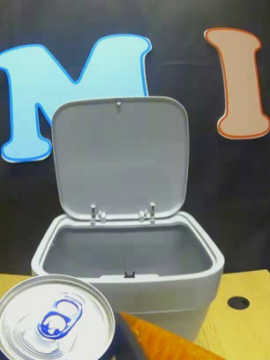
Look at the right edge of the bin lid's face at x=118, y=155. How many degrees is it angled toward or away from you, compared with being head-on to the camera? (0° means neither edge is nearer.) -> 2 degrees away from me
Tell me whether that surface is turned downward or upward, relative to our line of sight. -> Downward
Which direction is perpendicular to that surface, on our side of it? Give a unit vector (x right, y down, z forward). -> [0.08, 0.31, -0.95]
